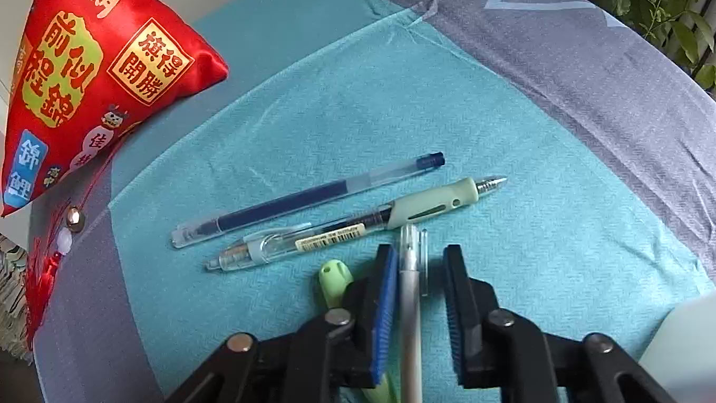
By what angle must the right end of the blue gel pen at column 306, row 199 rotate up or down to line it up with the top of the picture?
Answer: Turn it down by 17 degrees
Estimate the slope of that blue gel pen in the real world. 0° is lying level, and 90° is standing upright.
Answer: 1 degree
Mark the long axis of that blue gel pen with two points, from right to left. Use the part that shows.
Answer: column 444, row 157 and column 171, row 241
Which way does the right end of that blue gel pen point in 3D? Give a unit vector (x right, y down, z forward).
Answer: x=0.96, y=-0.29, z=-0.04
